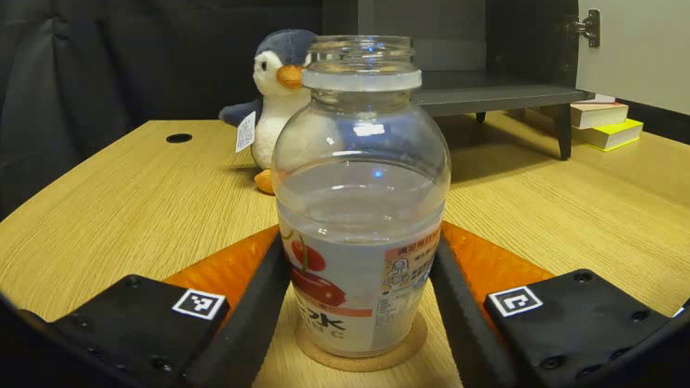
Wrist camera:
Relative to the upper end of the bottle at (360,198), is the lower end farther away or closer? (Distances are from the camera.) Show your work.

Ends: lower (361,356); upper (358,35)
Axis, upper to lower (right, down, forward): x=0.02, y=0.93, z=0.36
Result: farther away

